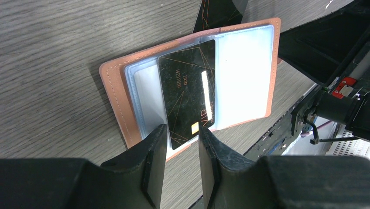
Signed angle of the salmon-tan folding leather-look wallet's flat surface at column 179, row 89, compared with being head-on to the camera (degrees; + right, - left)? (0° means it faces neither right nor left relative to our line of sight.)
35
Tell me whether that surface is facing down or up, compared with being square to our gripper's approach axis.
up
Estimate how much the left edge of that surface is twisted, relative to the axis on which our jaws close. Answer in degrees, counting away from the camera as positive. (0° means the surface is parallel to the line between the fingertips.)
-34
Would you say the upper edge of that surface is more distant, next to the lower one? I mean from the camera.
nope
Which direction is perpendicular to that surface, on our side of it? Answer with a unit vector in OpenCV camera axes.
x=0.56, y=0.36, z=-0.74
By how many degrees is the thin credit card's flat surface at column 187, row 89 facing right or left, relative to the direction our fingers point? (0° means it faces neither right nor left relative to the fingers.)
right by 39°
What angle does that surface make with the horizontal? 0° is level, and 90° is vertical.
2°
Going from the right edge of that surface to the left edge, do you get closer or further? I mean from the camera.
closer
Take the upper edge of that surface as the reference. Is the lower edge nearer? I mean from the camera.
nope
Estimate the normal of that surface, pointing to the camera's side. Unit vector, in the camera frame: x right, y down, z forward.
x=0.60, y=0.36, z=-0.72
